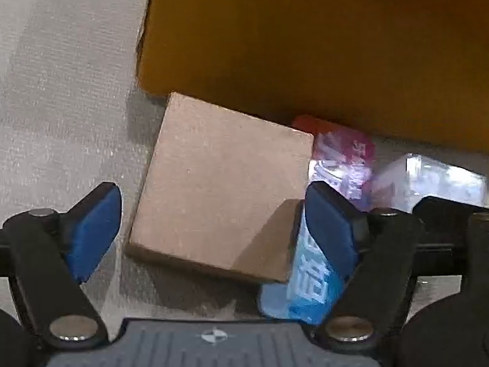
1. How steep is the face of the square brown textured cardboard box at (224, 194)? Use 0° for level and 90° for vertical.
11 degrees
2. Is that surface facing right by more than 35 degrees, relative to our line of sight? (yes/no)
no
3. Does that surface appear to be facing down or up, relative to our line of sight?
up
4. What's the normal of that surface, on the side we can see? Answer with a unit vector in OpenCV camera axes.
(0.27, -0.22, -0.94)
